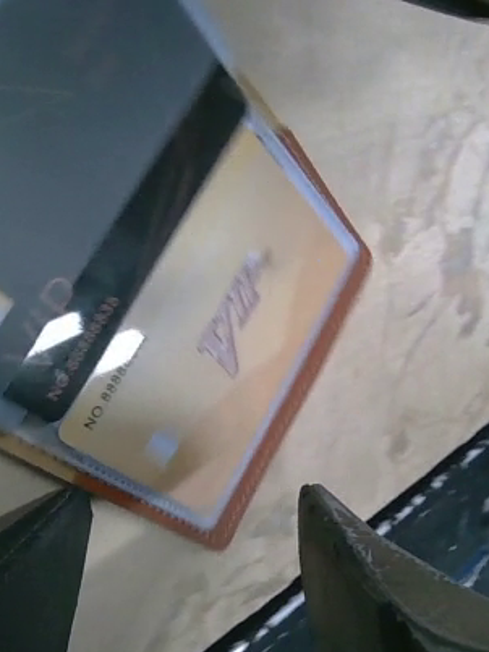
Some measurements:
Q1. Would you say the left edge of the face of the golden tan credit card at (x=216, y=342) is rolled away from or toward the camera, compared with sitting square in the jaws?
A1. toward

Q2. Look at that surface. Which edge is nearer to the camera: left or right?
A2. left

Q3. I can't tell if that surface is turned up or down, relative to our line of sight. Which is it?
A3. down

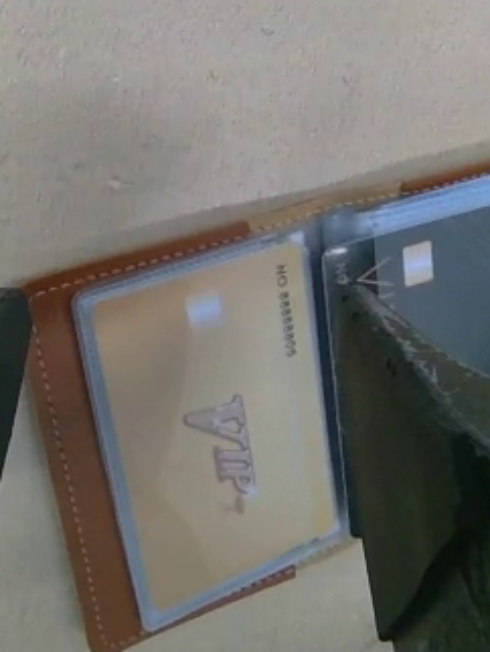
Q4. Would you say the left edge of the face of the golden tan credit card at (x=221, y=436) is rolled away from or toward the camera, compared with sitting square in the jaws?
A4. toward

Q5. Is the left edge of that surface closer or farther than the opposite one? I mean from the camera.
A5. closer

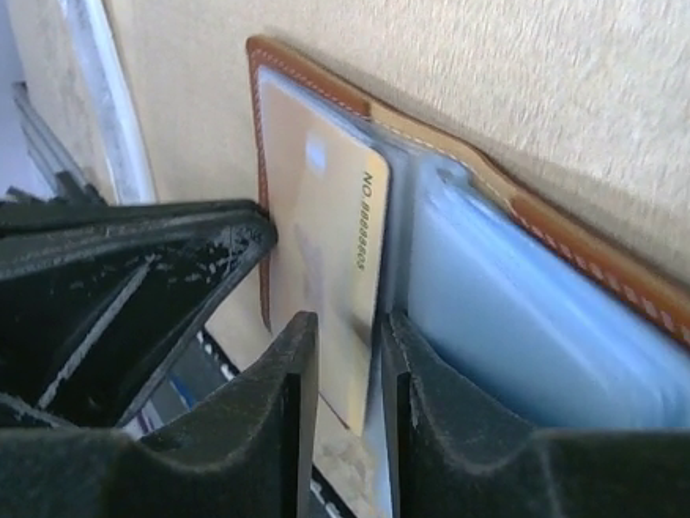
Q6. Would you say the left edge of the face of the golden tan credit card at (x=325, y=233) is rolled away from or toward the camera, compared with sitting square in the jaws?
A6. away

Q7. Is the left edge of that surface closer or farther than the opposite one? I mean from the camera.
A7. farther

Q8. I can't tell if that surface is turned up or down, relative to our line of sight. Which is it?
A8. down

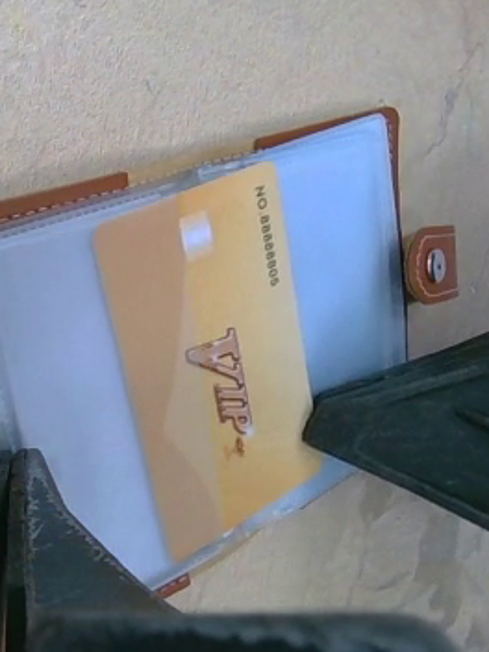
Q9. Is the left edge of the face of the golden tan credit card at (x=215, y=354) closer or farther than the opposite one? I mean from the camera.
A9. closer

